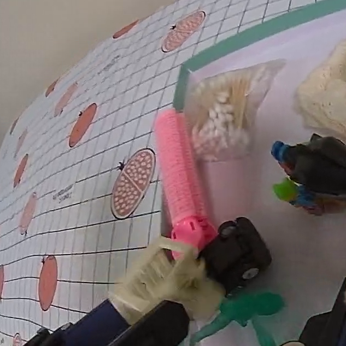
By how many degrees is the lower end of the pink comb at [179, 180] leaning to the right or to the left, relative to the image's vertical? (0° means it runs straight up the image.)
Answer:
12° right
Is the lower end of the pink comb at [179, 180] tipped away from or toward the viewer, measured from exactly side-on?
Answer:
Toward
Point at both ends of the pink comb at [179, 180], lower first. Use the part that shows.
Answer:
[197, 250] and [168, 108]
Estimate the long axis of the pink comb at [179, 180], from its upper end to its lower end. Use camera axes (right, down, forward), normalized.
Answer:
(0.20, 0.88, -0.44)
